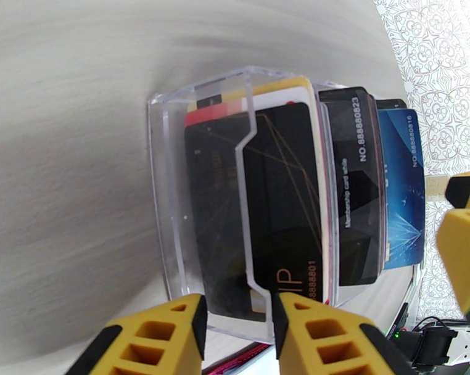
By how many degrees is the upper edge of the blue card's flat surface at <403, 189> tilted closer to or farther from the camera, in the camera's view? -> 4° closer.
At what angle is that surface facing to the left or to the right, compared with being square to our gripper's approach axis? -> 19° left.
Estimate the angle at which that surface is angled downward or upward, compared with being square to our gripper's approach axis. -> 25° up.
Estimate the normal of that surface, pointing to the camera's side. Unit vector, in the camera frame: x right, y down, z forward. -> (-0.28, 0.06, -0.96)
